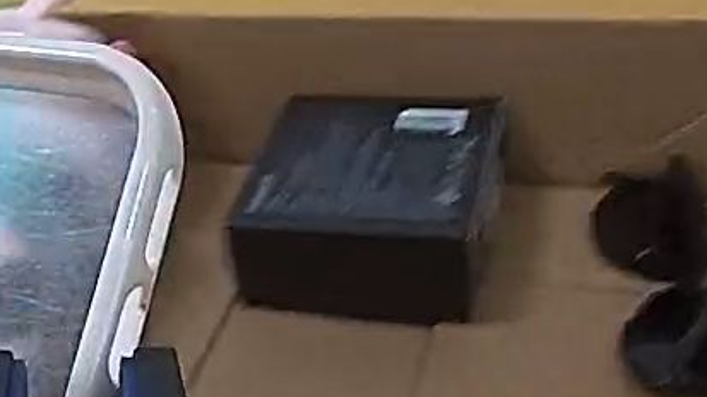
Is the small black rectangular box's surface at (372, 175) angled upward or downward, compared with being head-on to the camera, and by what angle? 54 degrees up.
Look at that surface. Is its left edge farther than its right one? Yes.
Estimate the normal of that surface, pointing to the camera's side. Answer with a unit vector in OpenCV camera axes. [-0.11, -0.79, -0.60]
